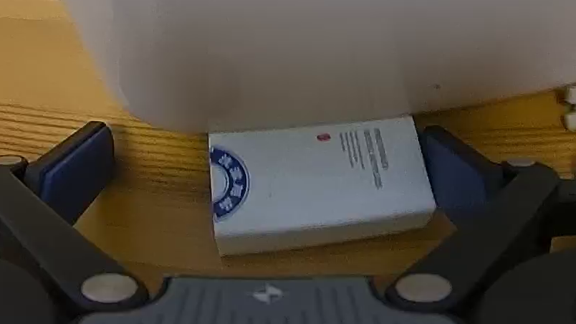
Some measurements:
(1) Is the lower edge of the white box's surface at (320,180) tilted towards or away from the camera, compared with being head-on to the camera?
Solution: towards
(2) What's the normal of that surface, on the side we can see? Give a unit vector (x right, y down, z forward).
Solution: [0.02, -0.42, -0.91]
